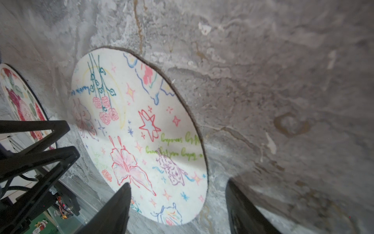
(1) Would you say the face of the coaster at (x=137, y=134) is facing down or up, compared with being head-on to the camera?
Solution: Down
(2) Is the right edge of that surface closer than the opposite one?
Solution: Yes
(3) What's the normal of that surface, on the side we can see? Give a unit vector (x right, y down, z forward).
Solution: x=-0.41, y=0.36, z=-0.84
